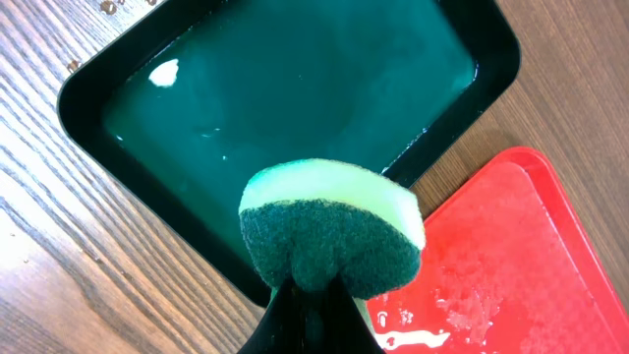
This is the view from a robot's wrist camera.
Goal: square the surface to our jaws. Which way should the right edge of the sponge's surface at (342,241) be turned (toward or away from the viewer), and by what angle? Turn it 1 degree away from the viewer
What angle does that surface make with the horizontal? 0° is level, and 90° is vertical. 34 degrees
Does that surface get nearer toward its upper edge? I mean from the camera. Yes
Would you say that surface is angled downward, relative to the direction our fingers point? Yes
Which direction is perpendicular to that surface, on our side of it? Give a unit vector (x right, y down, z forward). x=-0.02, y=0.58, z=-0.81
